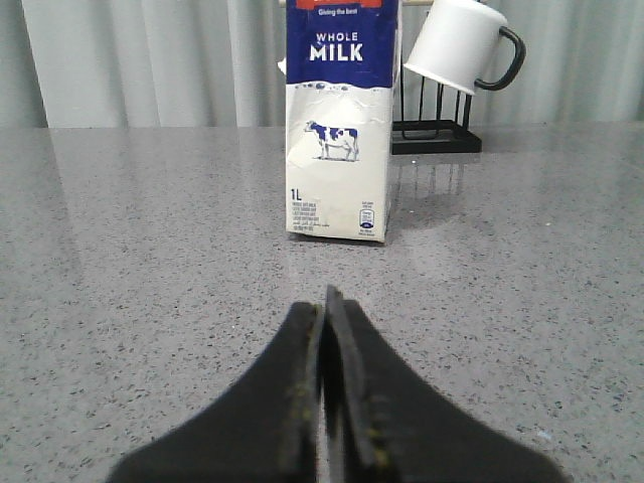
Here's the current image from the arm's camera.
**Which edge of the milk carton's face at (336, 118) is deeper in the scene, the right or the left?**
the left edge

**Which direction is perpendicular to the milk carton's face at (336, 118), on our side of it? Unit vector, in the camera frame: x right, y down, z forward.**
[-0.25, 0.35, -0.90]

